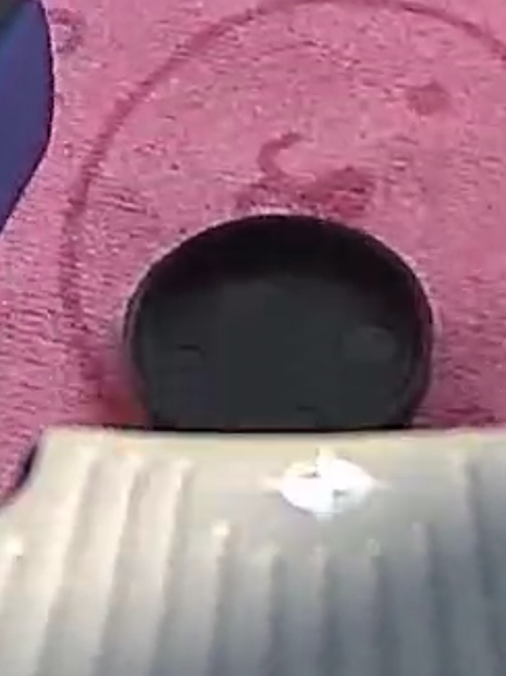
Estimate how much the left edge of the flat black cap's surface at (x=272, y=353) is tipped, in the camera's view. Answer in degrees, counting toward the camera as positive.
-3

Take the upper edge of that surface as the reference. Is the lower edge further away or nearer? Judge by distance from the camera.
nearer

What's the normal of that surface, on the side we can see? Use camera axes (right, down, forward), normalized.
(-0.05, -0.57, -0.82)

